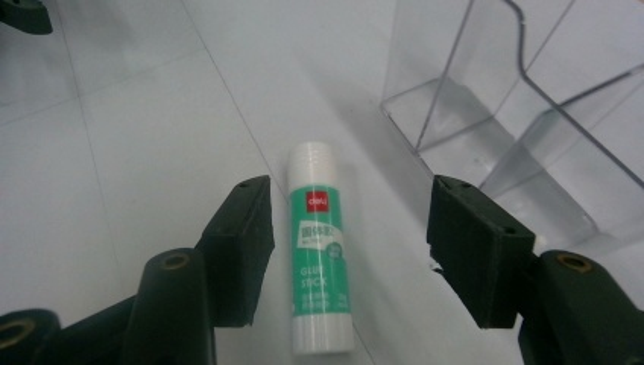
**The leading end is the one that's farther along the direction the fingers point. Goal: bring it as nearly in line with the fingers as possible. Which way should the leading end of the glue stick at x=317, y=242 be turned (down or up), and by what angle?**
Turn it 44 degrees down

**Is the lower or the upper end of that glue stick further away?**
Upper

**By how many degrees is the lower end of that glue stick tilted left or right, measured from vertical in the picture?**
3 degrees right

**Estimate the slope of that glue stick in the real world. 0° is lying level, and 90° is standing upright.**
1 degree

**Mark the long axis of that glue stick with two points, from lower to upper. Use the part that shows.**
x=323, y=353 and x=312, y=142

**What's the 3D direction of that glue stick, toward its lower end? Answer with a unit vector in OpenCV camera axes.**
[0.06, 0.88, -0.48]

